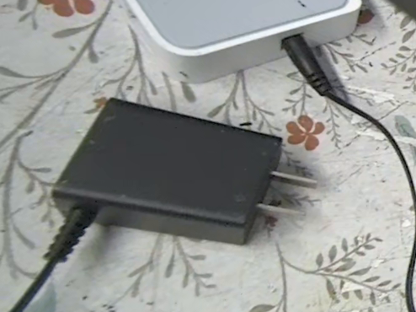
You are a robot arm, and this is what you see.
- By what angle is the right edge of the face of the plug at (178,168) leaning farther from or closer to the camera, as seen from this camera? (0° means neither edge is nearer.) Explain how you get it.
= Normal (right, down, forward): (-0.02, -0.42, -0.91)
Result: Closer by 3°
